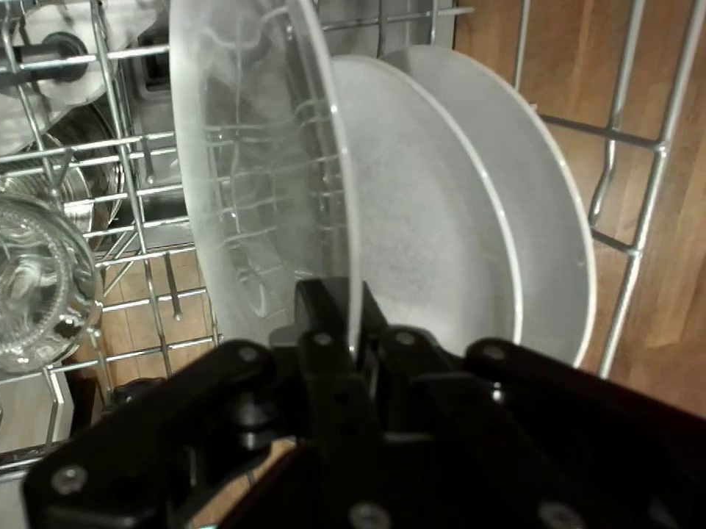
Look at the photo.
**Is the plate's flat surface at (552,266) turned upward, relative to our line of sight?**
No

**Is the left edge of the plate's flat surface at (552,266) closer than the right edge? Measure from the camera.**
No

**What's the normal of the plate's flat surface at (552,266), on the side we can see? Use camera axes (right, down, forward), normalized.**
[-0.68, 0.33, -0.65]

